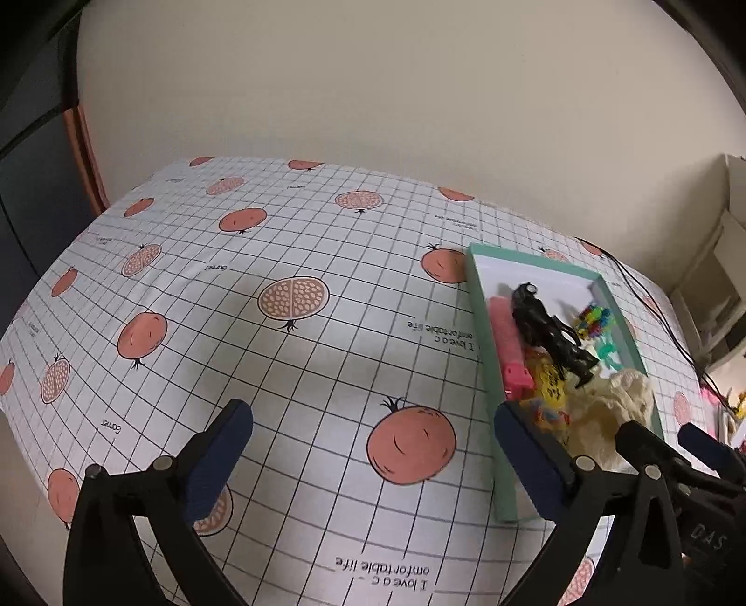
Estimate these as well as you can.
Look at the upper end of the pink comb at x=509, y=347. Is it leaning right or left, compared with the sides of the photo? left
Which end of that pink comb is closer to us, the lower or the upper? lower
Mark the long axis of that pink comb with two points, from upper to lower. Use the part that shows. x=495, y=296 and x=520, y=399
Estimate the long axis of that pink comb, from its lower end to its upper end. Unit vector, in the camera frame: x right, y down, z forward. (0.07, -0.72, 0.69)
